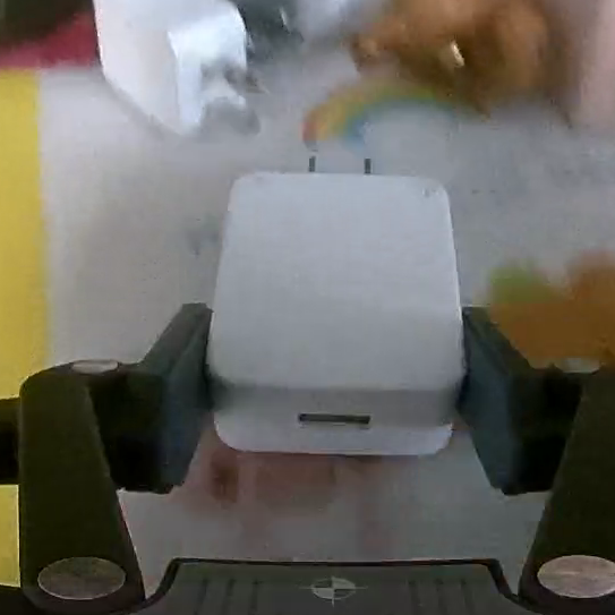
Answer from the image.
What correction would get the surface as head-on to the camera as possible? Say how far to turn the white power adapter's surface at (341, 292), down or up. turn it 36° down
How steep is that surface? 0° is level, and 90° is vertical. 7°
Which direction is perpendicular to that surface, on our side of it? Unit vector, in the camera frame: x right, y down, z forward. x=-0.01, y=-0.57, z=-0.82
